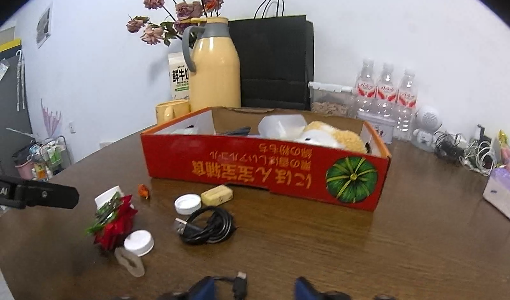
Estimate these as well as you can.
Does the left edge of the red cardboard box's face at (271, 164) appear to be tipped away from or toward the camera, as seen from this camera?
away
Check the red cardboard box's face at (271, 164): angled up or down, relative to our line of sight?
down
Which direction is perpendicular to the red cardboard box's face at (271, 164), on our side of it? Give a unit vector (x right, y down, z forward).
x=-0.30, y=0.36, z=-0.88
